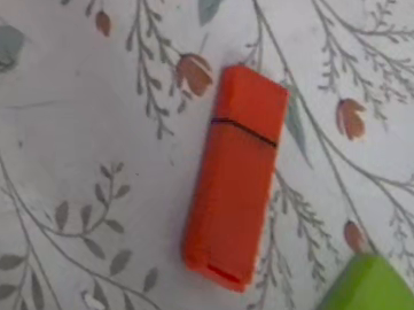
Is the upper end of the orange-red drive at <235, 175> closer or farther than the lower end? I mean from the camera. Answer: Farther
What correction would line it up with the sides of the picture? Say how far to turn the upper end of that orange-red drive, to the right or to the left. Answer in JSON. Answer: {"turn": "left", "degrees": 10}
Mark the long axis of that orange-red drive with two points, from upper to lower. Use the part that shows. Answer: <254, 68> and <217, 285>
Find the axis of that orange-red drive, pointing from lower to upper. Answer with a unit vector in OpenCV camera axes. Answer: [0.22, -0.94, 0.25]
